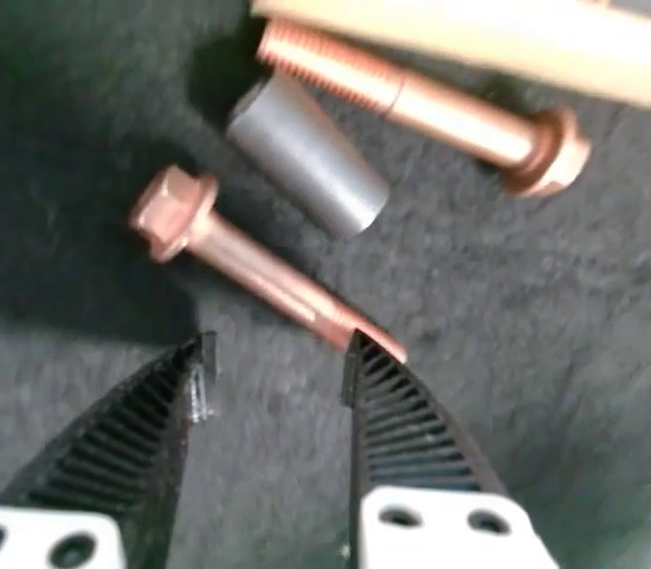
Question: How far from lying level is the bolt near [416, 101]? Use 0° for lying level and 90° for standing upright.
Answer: 2°.

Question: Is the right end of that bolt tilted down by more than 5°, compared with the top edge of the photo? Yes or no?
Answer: Yes.

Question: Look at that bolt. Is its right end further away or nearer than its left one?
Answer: Further away.

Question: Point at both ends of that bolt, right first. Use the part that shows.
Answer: [580, 171] and [263, 34]

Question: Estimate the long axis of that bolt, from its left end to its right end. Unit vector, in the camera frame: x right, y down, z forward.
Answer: (0.90, 0.30, 0.30)

